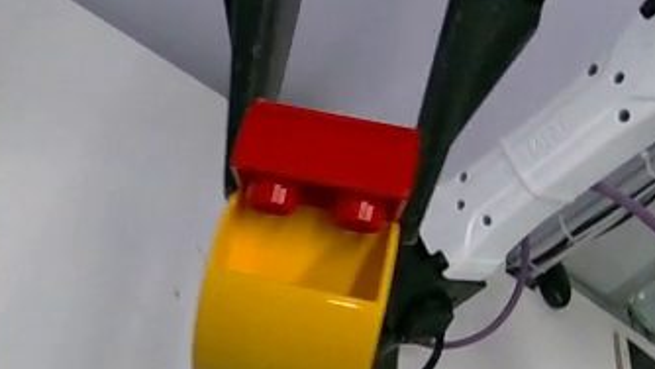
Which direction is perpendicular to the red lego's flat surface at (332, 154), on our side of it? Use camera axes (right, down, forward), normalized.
x=0.09, y=-0.58, z=-0.81

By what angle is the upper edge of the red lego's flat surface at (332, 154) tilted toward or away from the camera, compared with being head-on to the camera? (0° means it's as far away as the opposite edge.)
away by 38°

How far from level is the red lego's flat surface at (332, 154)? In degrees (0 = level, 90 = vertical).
35°

